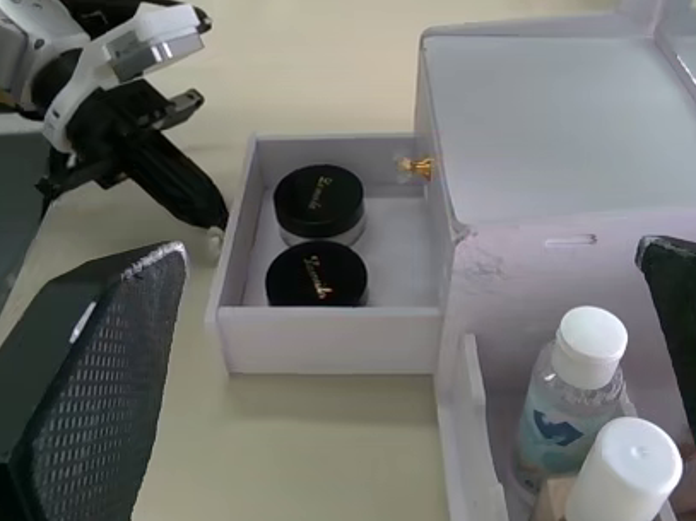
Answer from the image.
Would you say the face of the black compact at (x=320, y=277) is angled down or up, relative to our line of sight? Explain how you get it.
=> Normal (right, down, forward): [-0.07, -0.61, -0.79]
Result: up
